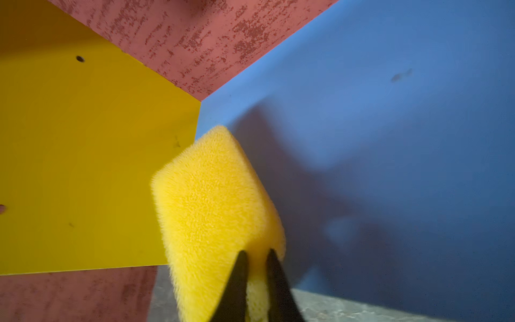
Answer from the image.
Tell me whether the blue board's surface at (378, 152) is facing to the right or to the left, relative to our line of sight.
left
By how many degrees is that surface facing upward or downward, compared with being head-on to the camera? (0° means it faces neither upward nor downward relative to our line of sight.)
up by 20 degrees
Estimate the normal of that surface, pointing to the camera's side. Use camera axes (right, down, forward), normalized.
x=-0.64, y=-0.31, z=-0.71
